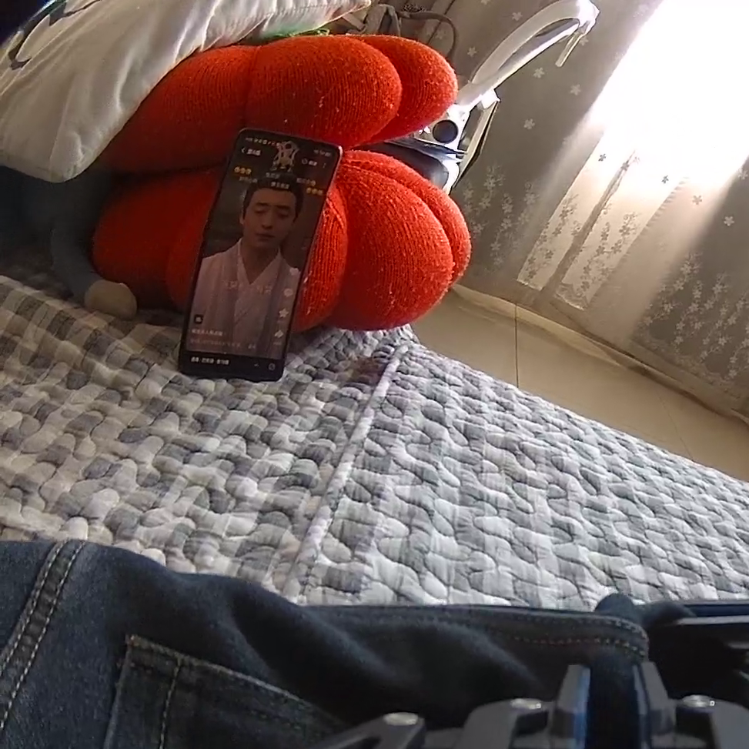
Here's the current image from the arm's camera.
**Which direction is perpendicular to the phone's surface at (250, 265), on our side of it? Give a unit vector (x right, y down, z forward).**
[0.24, 0.15, -0.96]

